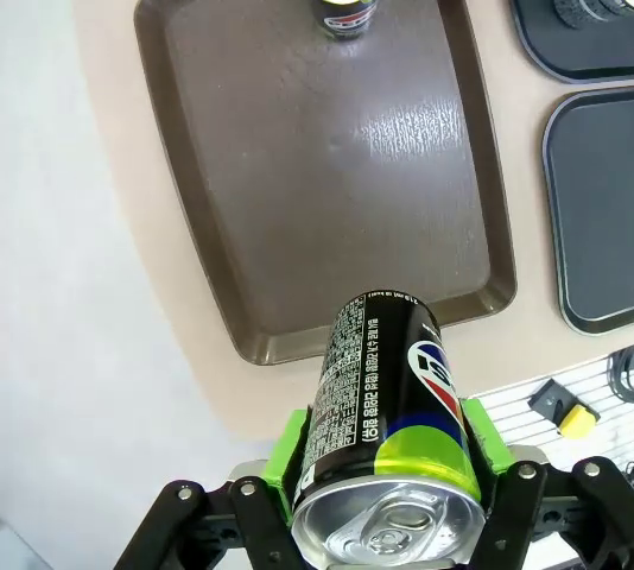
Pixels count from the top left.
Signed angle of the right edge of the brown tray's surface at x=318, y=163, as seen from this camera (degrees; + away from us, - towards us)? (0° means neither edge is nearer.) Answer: -5
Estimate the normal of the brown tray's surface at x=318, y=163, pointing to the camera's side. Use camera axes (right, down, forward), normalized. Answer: (-0.09, 0.37, -0.93)
